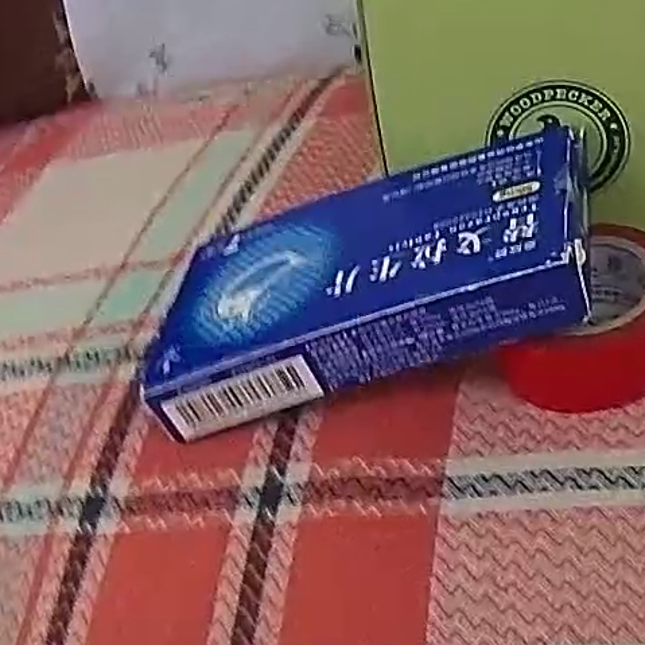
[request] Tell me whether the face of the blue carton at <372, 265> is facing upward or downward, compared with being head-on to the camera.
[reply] up
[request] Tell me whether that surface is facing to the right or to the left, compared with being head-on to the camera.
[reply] left
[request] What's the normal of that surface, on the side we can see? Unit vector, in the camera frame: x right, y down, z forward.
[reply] [-0.45, -0.71, -0.55]
